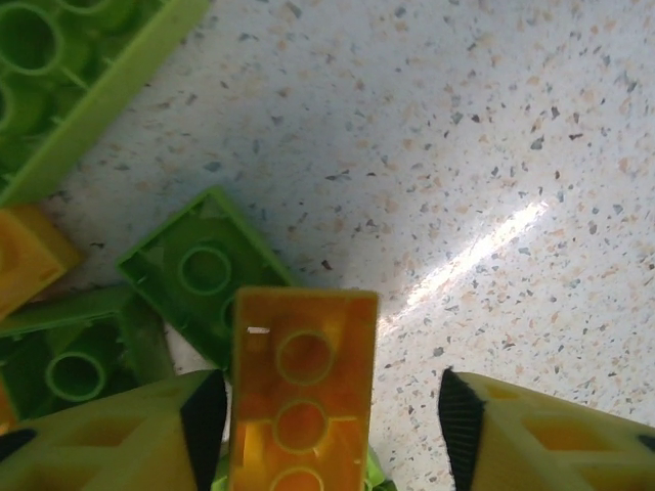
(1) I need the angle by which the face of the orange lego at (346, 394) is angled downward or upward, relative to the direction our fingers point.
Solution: 23 degrees up
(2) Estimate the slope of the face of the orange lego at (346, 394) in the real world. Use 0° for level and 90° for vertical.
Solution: 11 degrees
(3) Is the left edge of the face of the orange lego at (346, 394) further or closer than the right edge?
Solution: closer
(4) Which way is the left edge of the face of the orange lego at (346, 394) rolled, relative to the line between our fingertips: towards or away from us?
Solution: towards
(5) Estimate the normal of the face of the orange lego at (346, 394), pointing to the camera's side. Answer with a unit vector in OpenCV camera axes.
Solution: x=0.19, y=0.07, z=-0.98
